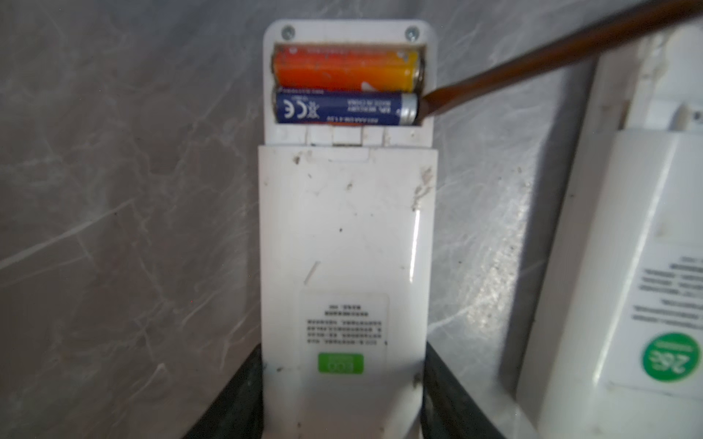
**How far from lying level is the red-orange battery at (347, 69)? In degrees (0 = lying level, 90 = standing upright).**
4°

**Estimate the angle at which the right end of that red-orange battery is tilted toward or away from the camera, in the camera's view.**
3° toward

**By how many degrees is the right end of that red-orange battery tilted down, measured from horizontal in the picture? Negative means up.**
4

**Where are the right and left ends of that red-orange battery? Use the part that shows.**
(422, 74) and (272, 64)

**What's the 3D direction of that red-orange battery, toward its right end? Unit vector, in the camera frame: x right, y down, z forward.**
x=1.00, y=0.07, z=0.00

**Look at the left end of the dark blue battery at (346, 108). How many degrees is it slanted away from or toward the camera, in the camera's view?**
2° away

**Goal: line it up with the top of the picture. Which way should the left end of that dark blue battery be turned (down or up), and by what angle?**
turn it 1° down

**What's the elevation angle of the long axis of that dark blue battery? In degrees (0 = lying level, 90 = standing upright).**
4°

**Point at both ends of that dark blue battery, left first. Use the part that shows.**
(275, 107) and (417, 109)

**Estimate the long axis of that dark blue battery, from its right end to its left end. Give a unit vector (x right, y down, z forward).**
x=-1.00, y=-0.03, z=0.00

